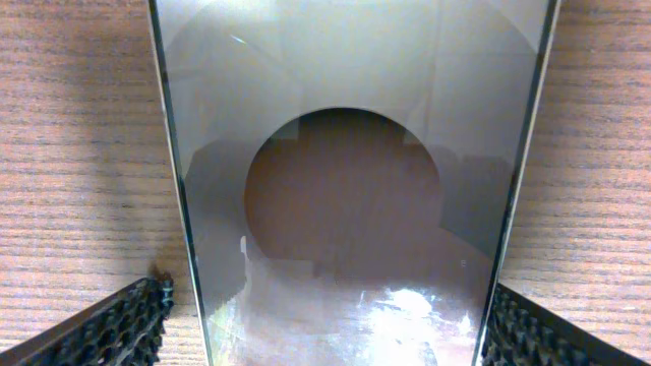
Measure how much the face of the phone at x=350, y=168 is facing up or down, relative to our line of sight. 17° down
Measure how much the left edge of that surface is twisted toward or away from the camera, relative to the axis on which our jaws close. 1° away
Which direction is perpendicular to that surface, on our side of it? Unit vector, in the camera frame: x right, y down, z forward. [-0.02, 0.34, -0.94]
